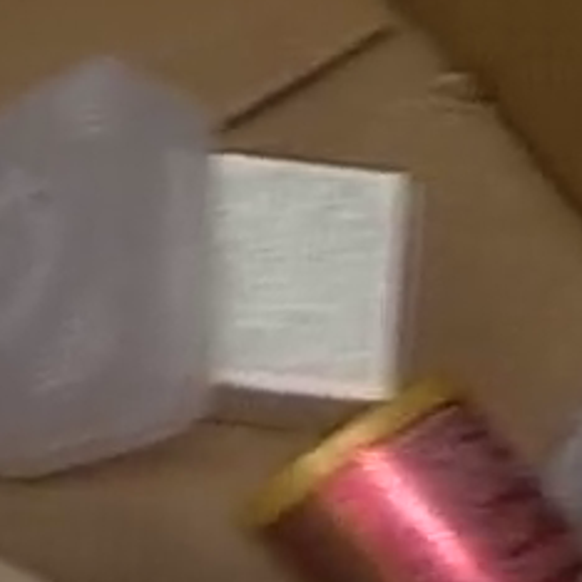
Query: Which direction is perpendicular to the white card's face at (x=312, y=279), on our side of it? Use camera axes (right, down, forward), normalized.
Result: (0.01, -0.28, -0.96)
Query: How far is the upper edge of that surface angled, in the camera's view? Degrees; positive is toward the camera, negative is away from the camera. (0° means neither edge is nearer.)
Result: -17
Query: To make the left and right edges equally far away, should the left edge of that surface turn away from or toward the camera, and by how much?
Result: Turn it away from the camera by 1°
